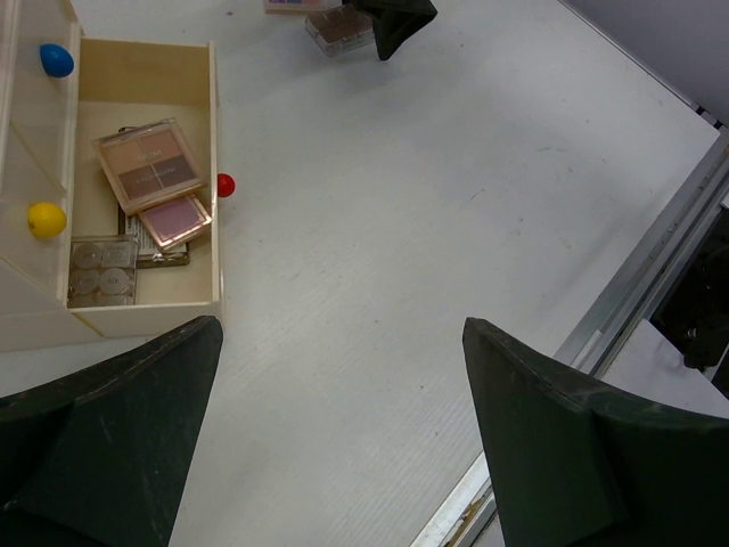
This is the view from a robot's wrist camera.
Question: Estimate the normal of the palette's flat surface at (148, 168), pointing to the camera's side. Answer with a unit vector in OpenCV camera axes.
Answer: x=0.26, y=-0.38, z=-0.89

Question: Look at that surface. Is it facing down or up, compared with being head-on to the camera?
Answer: Up.

